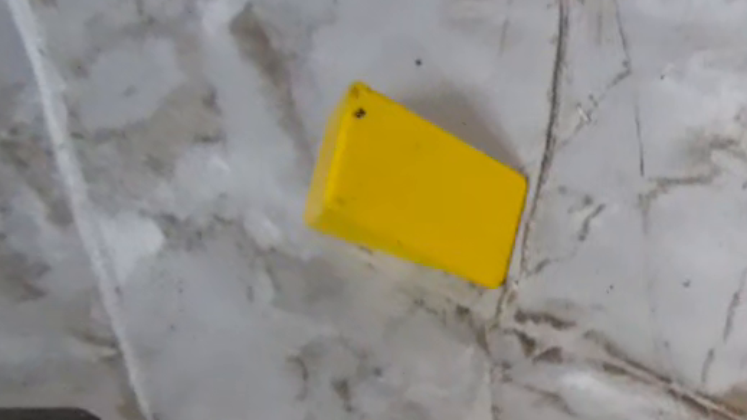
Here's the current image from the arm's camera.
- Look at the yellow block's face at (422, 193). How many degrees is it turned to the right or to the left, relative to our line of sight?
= Right by 13 deg.
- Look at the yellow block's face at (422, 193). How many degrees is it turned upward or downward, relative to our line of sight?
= Up by 9 deg.
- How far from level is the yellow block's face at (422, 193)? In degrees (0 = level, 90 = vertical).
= 46 deg.
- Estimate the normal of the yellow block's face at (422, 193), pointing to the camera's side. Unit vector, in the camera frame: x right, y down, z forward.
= (0.18, -0.13, -0.97)
